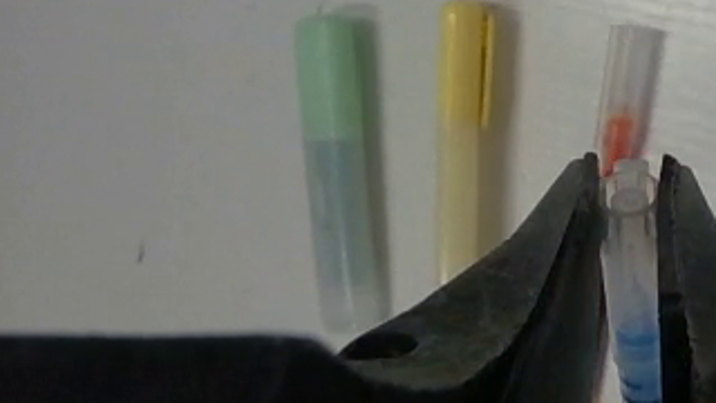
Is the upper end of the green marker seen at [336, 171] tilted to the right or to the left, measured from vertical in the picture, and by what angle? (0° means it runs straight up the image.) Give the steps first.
Ends: upper [324, 14]; lower [349, 331]
Result: to the left by 5°
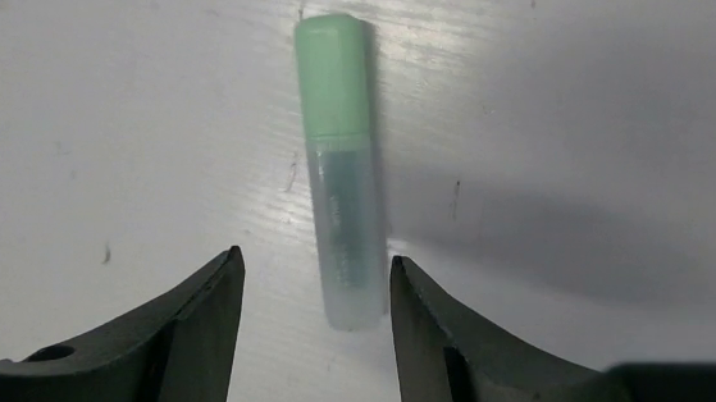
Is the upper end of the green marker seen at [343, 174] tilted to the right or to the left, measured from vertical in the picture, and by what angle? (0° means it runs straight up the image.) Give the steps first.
Ends: upper [328, 15]; lower [358, 329]
Result: to the left by 6°
